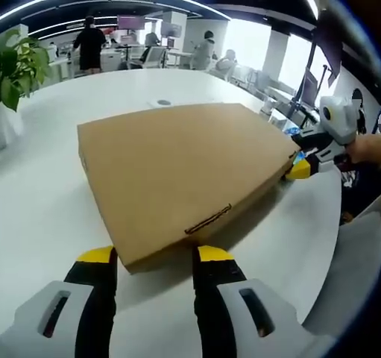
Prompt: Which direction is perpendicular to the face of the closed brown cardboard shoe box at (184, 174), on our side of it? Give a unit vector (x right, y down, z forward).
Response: (0.25, -0.63, -0.74)

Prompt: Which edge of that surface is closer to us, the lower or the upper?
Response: lower

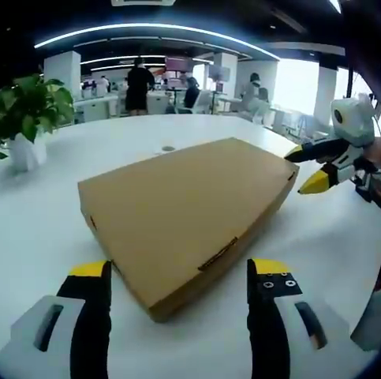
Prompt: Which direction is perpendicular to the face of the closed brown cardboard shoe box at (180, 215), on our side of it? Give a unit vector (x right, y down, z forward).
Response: (0.10, -0.81, -0.58)

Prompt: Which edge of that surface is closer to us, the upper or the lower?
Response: lower

